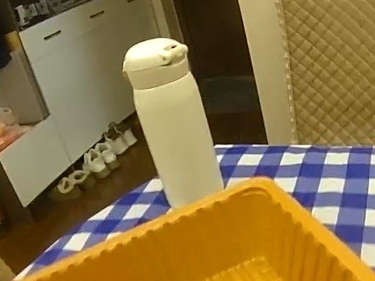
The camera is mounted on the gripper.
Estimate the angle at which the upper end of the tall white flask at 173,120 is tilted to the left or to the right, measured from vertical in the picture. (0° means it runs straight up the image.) left by 14 deg
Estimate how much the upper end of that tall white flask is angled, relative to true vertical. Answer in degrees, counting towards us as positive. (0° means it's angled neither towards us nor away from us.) 1
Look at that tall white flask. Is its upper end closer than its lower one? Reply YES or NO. YES
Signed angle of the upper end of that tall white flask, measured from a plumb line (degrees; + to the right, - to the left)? 2
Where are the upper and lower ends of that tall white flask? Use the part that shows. 153,38 and 195,202
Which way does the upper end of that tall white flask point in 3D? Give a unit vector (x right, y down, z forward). x=-0.22, y=-0.88, z=-0.41
